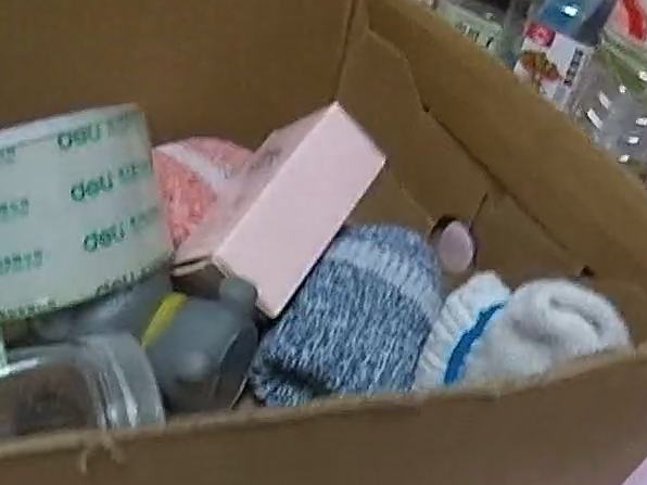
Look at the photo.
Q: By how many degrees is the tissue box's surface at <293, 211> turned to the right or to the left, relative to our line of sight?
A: right by 36 deg
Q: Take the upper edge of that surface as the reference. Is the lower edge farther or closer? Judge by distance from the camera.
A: closer
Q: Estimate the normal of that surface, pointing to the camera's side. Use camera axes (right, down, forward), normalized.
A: [0.60, -0.19, -0.78]
